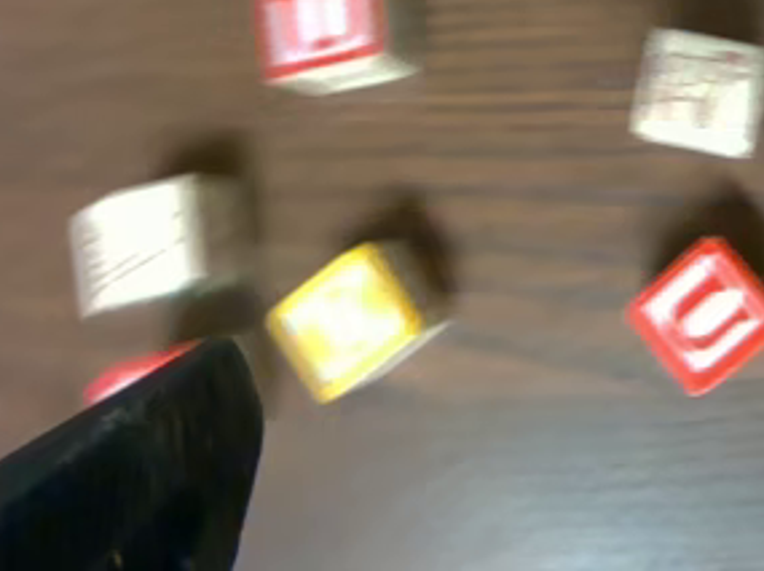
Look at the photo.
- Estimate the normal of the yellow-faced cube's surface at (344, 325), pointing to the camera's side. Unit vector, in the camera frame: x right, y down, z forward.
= (-0.35, 0.08, -0.93)
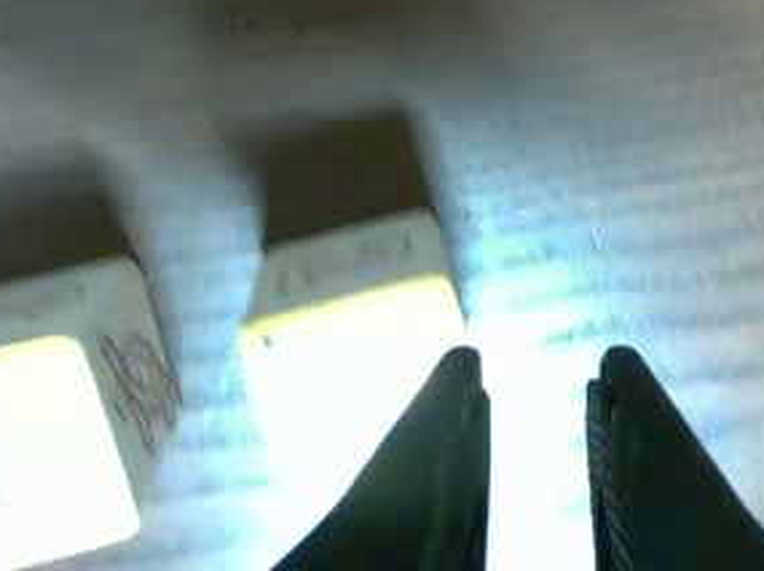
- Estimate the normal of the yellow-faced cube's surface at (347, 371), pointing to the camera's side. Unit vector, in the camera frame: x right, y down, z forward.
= (0.05, 0.28, -0.96)
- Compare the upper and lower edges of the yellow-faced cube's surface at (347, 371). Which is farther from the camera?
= Lower
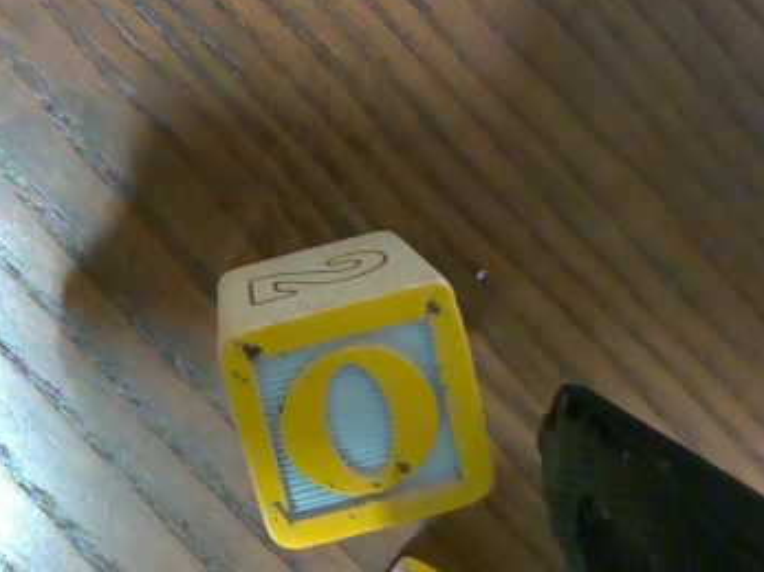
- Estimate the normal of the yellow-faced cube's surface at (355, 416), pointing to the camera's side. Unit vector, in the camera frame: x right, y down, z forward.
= (0.19, 0.26, -0.95)
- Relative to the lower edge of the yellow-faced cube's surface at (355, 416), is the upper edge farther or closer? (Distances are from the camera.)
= Closer
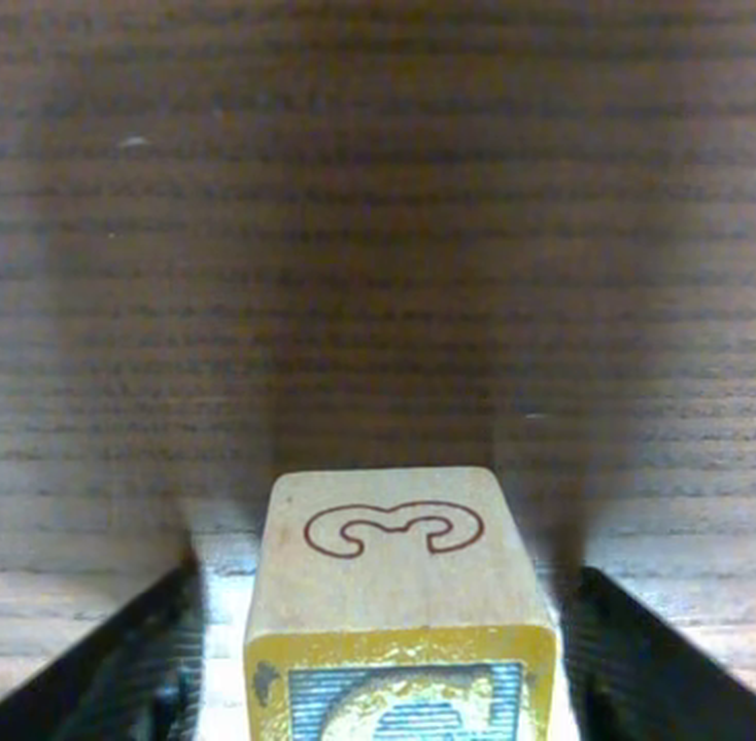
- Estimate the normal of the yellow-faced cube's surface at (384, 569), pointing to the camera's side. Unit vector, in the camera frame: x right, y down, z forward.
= (-0.01, -0.93, -0.38)
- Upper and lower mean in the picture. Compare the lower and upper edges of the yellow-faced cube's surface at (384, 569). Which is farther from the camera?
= Upper
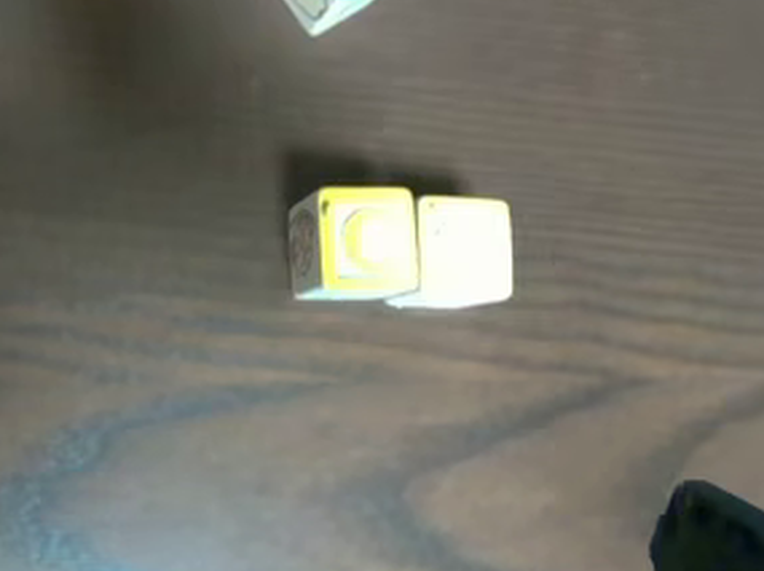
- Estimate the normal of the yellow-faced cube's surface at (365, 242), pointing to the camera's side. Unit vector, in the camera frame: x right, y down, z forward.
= (0.38, -0.12, -0.92)
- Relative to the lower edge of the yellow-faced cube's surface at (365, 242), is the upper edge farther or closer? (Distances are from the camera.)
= Farther
